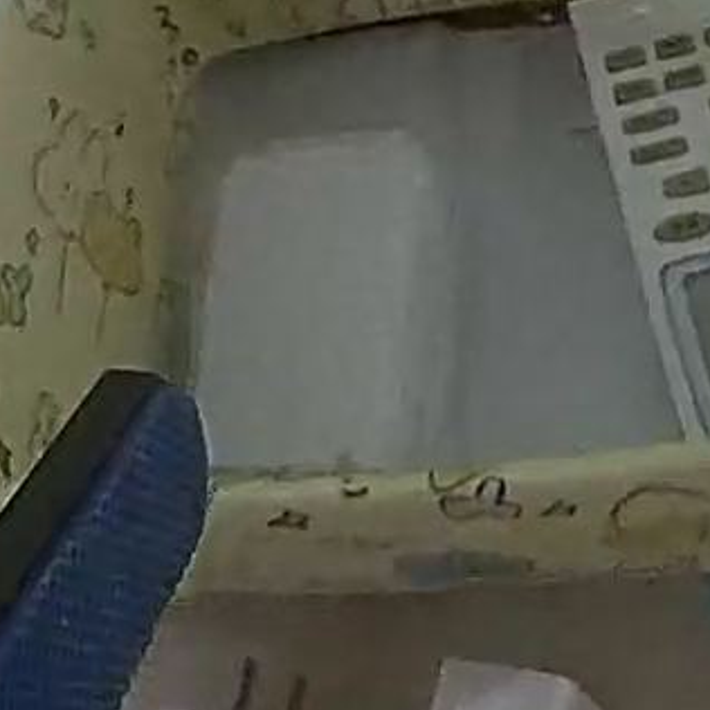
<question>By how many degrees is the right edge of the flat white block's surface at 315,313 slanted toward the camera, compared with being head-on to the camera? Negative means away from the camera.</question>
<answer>25</answer>
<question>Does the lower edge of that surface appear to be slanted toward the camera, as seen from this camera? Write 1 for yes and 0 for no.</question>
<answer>1</answer>
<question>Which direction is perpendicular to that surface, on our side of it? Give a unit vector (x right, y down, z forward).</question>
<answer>x=-0.38, y=-0.31, z=-0.87</answer>
